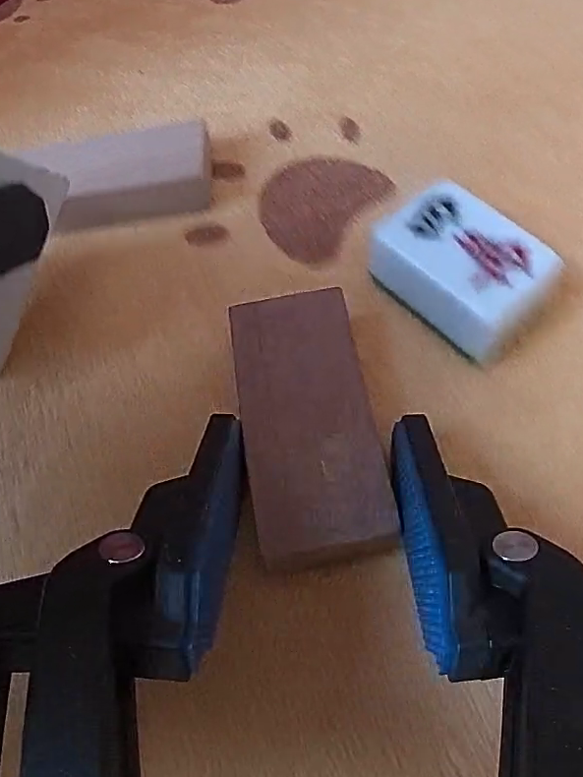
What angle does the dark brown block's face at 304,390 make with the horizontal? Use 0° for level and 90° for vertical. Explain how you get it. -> Normal (right, down, forward): [-0.13, -0.58, -0.81]
Up: [-0.10, -0.48, -0.87]
Result: 7 deg
